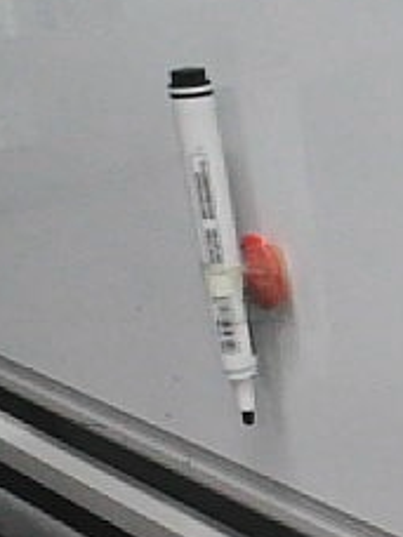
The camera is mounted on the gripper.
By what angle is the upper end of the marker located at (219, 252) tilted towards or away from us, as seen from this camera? 13 deg towards
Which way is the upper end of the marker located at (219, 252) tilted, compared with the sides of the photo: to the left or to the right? left
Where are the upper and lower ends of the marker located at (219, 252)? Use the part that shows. (187, 68) and (249, 423)
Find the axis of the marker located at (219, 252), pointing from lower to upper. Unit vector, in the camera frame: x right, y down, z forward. x=-0.15, y=-0.96, z=-0.24
